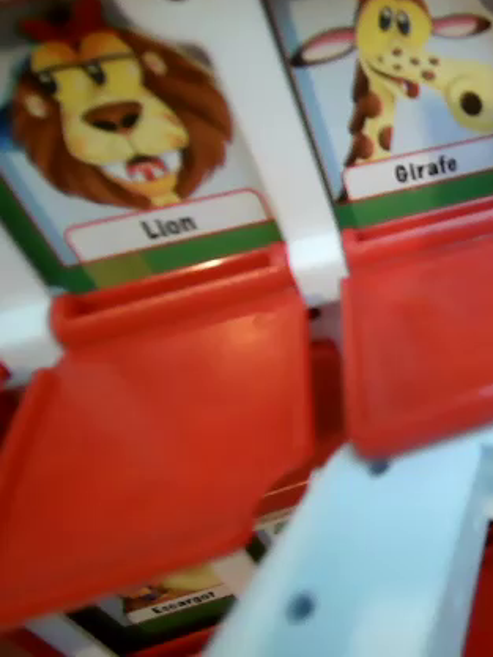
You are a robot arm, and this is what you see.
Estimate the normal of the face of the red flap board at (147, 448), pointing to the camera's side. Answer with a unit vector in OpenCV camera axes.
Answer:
[-0.36, -0.73, -0.58]
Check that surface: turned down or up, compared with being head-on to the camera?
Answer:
up
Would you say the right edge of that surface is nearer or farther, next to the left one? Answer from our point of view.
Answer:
nearer
